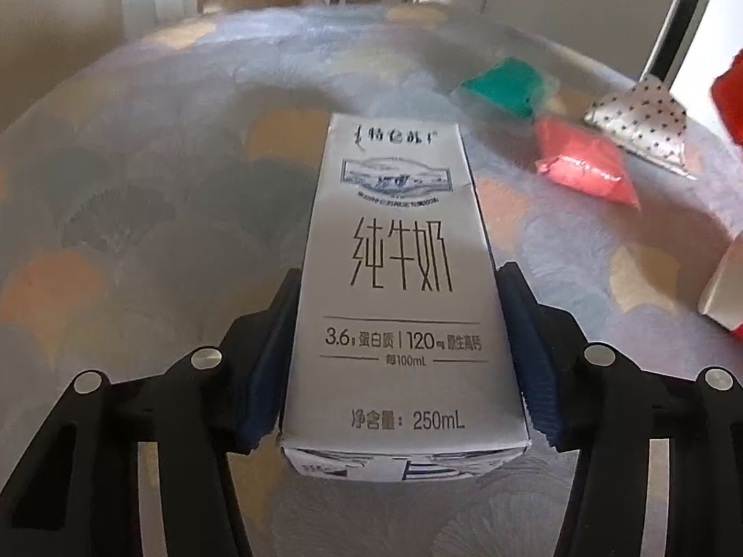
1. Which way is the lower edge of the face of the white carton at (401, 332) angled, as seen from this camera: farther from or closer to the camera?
closer
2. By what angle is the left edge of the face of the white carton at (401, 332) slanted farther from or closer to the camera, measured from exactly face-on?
closer by 6°
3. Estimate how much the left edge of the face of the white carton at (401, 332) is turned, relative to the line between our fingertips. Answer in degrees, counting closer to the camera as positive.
5
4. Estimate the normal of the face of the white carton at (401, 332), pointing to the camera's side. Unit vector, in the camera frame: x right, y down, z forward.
x=0.05, y=-0.61, z=-0.79
